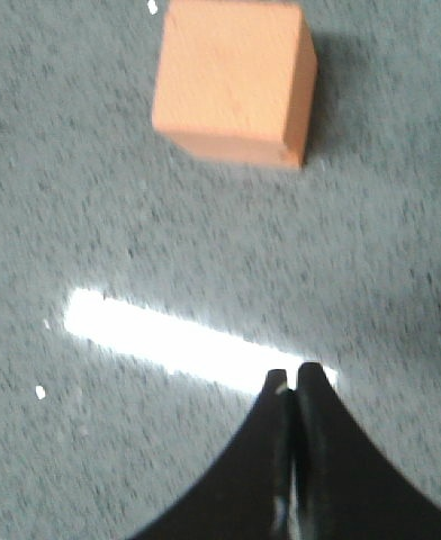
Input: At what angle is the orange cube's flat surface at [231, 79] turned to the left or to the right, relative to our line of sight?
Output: 16 deg left.
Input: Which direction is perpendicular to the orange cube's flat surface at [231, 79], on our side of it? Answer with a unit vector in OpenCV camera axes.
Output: x=-0.28, y=-0.03, z=-0.96
